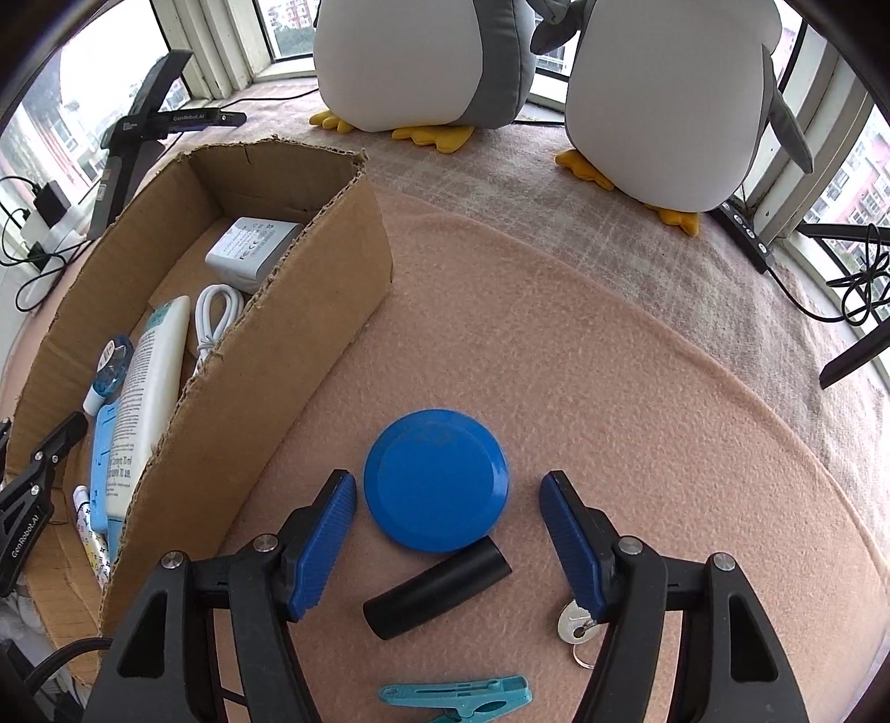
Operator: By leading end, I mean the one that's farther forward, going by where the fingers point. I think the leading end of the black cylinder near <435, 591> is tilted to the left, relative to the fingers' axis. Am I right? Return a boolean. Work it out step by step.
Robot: Ends: right <499, 549>; left <369, 627>
Axis, left to right (right, down, forward): x=0.82, y=-0.54, z=0.19
Fingers: x=0.00, y=-0.19, z=0.98
Result: false
